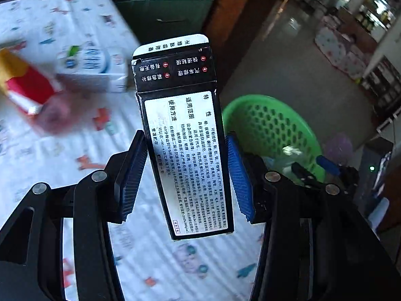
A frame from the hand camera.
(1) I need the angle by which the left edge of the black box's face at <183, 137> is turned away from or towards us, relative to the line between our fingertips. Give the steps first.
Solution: Normal (right, down, forward): [0.06, 0.31, -0.95]
Line between the fingertips: [1.00, -0.01, 0.08]
Result: away from us by 1 degree
